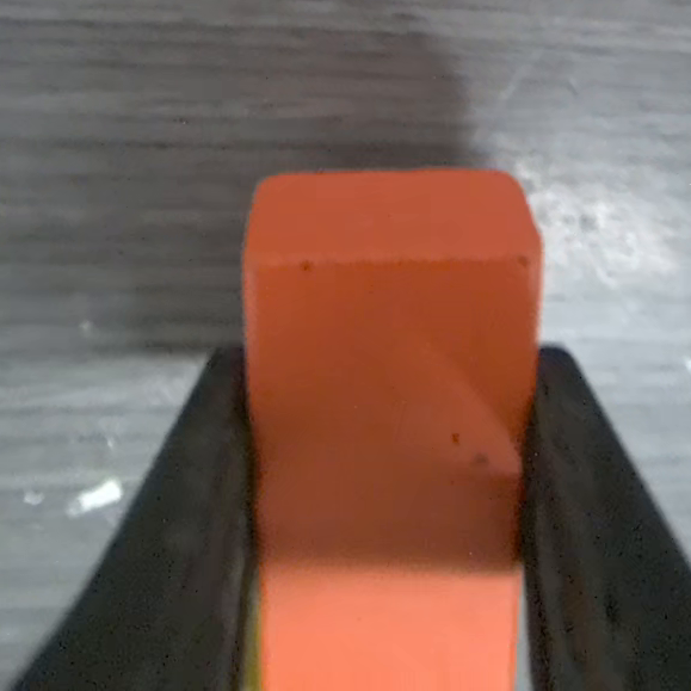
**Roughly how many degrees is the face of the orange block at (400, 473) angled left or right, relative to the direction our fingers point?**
right by 1°

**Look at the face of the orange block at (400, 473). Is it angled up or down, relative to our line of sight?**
down

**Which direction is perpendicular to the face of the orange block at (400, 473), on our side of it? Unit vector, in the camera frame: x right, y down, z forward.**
(0.00, 0.61, -0.79)

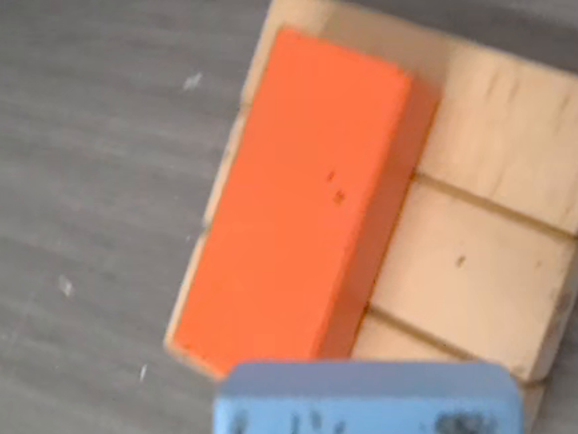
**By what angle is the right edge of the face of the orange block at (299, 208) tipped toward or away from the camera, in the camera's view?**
toward by 32°

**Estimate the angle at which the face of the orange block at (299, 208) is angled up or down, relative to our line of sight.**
up by 7°

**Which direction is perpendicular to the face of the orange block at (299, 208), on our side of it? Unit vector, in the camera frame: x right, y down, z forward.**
(-0.54, -0.10, -0.84)

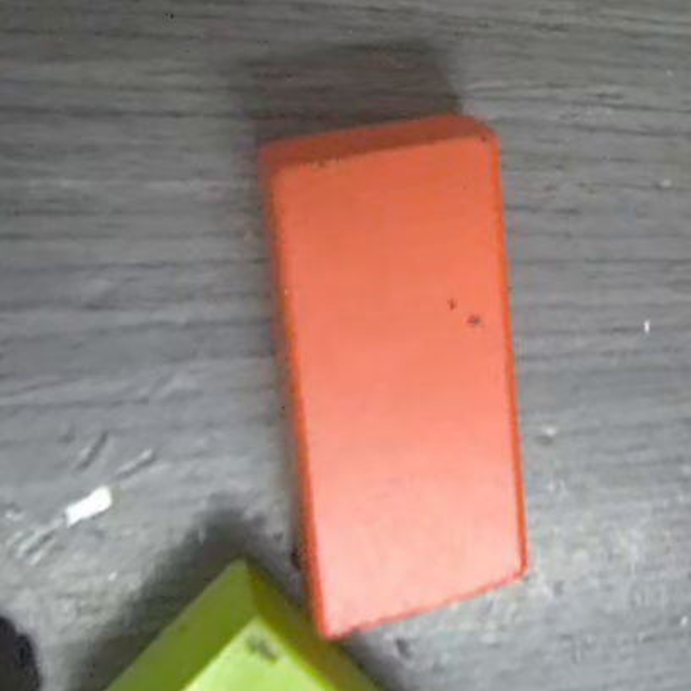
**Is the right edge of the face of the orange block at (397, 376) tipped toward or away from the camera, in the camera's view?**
away

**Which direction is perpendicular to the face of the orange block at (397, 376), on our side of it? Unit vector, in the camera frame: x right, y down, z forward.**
(0.23, 0.33, -0.91)

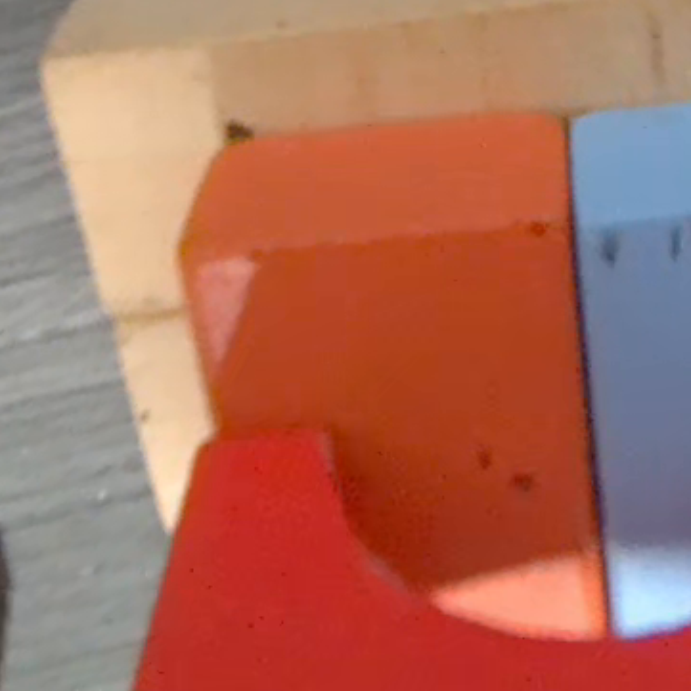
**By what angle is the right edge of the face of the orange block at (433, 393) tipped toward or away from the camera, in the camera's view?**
toward by 2°

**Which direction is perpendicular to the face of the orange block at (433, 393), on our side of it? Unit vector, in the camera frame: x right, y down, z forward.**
(-0.09, 0.61, -0.79)

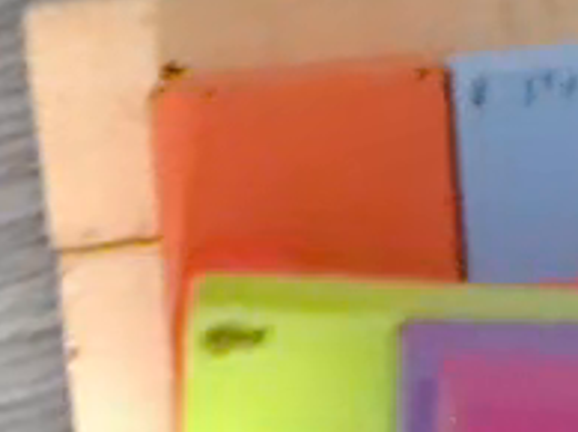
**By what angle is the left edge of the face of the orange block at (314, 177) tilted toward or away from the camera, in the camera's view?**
toward by 3°

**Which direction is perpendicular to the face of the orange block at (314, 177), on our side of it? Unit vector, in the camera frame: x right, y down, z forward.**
(0.03, 0.09, -1.00)

